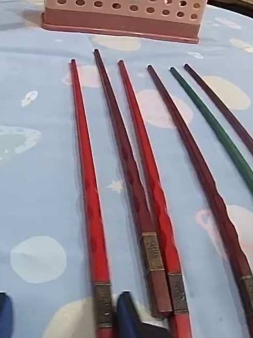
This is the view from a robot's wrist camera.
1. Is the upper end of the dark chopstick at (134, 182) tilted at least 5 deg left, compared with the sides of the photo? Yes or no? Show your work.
Ends: upper (95, 49); lower (163, 317)
Result: Yes
